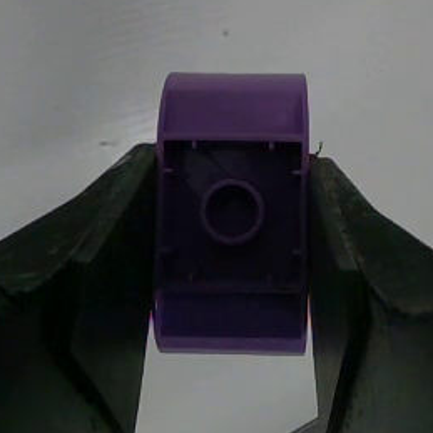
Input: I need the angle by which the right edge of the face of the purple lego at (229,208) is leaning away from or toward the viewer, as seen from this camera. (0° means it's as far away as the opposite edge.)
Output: Toward by 3°.
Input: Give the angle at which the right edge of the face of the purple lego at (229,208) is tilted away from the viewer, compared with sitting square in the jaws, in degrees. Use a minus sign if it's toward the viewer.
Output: -1
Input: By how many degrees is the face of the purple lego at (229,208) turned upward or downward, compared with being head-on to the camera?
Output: Up by 1°.
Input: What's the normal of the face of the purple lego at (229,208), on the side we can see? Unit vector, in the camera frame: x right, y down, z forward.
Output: [-0.08, 0.00, -1.00]
